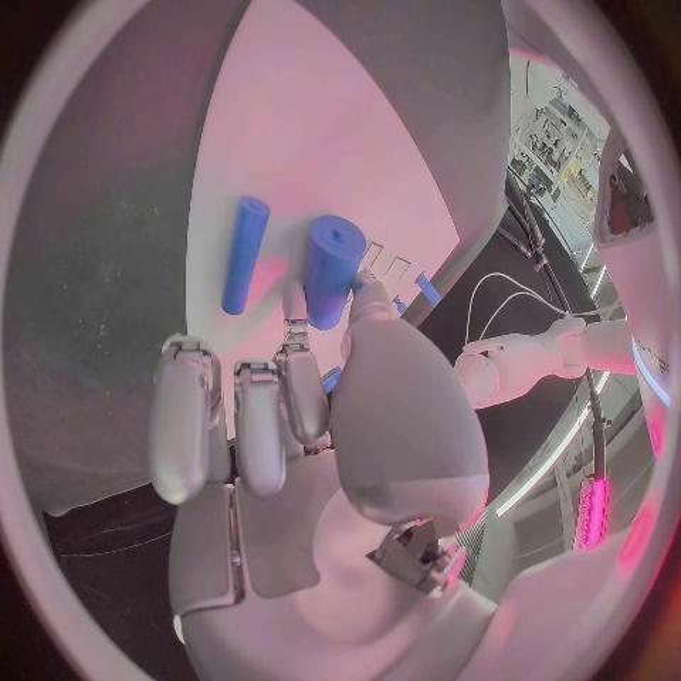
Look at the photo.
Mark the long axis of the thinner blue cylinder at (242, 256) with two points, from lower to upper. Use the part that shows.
(232, 314) and (256, 198)
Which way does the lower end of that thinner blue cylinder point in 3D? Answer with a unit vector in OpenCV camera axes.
(-0.49, 0.64, 0.58)
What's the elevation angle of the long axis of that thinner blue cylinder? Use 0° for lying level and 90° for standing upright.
1°
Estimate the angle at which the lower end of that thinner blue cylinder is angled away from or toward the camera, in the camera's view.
away by 32°
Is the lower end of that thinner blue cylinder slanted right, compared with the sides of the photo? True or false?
false
